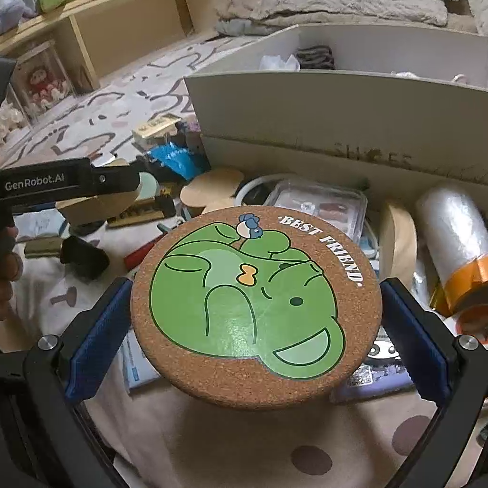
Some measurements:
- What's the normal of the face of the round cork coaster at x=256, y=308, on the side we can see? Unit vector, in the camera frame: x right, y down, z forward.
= [-0.04, -0.69, -0.72]
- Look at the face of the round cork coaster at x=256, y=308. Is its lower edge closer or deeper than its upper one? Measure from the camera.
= Closer.
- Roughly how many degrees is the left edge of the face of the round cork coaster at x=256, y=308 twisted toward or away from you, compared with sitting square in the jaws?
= Away from me by 1°.
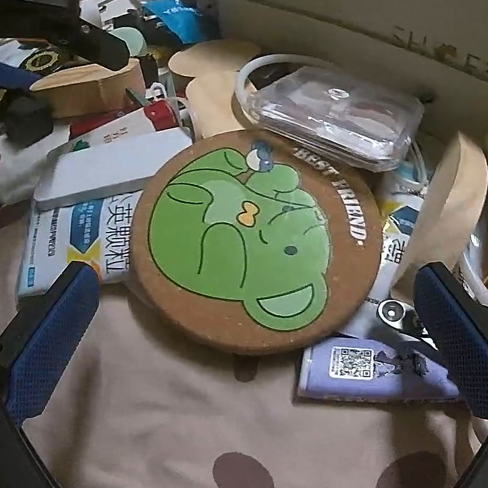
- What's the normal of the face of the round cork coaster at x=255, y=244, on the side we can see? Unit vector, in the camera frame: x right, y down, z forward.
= [-0.02, -0.44, -0.90]
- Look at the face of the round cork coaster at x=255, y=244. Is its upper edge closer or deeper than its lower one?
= Deeper.
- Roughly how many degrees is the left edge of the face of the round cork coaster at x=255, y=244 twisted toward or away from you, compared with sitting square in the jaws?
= 0°.
